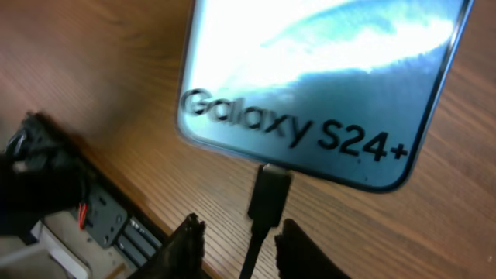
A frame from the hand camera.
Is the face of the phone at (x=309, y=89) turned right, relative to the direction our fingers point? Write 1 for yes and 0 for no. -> 0
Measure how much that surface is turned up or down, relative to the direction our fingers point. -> 14° up.
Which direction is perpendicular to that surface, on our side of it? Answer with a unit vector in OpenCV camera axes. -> [-0.23, 0.18, -0.96]
